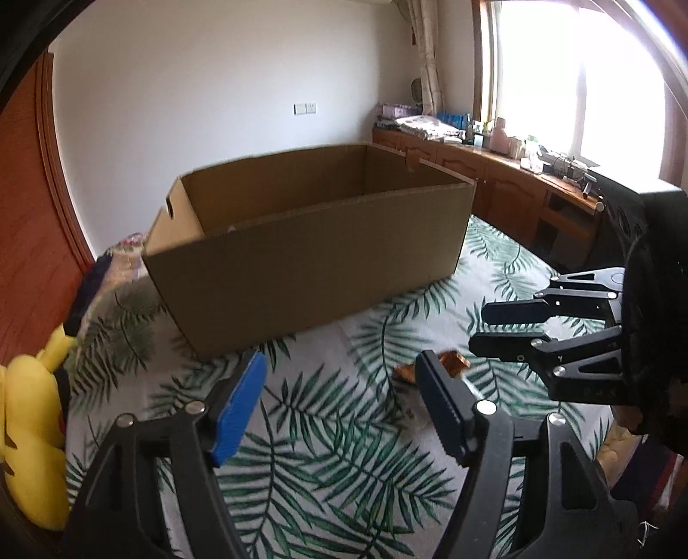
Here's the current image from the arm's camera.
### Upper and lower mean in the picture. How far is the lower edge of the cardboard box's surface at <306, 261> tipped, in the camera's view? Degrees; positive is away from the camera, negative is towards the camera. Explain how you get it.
Normal (right, down, forward): (0.44, 0.59, -0.68)
Result: 35

